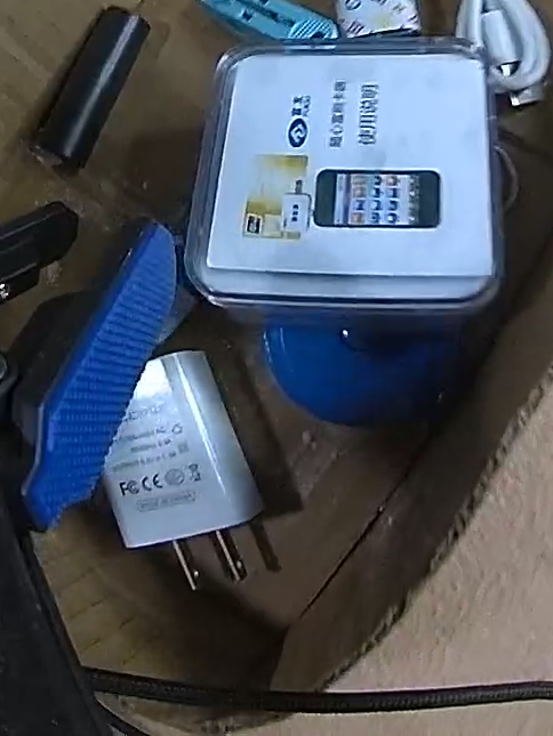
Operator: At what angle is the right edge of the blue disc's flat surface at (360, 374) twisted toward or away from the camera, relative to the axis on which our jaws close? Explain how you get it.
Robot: Normal (right, down, forward): [-0.21, 0.06, -0.98]
Line between the fingertips: [0.99, 0.03, -0.14]
Result: Toward the camera by 4 degrees
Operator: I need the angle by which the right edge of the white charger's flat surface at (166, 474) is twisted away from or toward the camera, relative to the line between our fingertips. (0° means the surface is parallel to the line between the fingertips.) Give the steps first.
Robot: Normal (right, down, forward): [-0.24, 0.00, -0.97]
Line between the fingertips: [0.99, 0.03, -0.14]
Result: Toward the camera by 6 degrees
